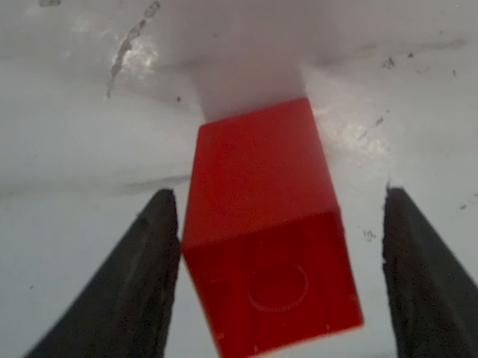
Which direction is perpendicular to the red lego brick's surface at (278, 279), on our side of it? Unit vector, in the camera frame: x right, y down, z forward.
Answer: x=-0.02, y=0.47, z=-0.88
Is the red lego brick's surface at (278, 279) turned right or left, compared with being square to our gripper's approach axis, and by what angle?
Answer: 5° right
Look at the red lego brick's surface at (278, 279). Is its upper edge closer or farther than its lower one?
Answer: closer
